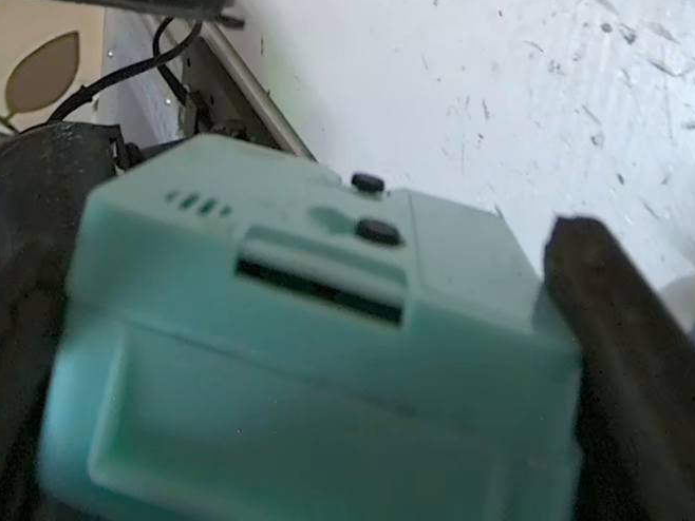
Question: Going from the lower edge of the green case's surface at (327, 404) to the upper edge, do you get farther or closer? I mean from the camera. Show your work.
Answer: Normal (right, down, forward): x=0.01, y=0.29, z=-0.96
Result: closer

